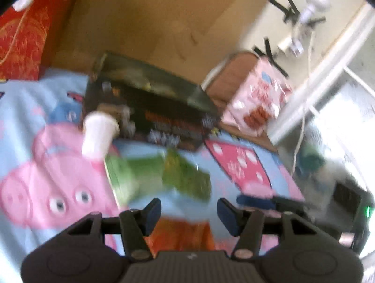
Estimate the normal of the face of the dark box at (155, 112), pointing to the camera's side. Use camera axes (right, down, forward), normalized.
x=0.29, y=0.66, z=-0.69
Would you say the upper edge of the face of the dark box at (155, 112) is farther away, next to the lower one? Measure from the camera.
no
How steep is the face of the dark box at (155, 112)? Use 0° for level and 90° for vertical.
87 degrees
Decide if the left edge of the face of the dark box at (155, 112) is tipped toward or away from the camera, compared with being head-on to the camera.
toward the camera
